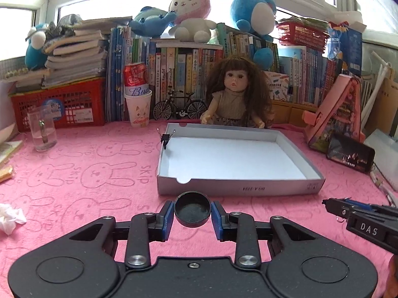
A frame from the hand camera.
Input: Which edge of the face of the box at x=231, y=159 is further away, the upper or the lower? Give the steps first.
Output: Normal (right, down, forward): (0.09, -0.88, -0.47)
Result: The upper edge.
